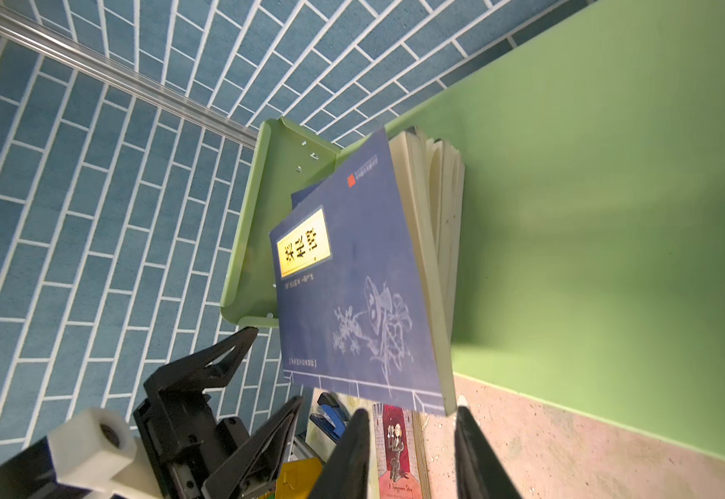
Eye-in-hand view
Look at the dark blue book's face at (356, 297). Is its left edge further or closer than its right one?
further

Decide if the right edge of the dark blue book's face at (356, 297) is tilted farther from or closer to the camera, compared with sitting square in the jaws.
closer to the camera

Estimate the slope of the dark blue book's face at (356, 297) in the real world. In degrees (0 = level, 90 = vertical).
15°

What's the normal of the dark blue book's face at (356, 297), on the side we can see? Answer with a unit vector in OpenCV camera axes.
x=-0.80, y=0.01, z=-0.60

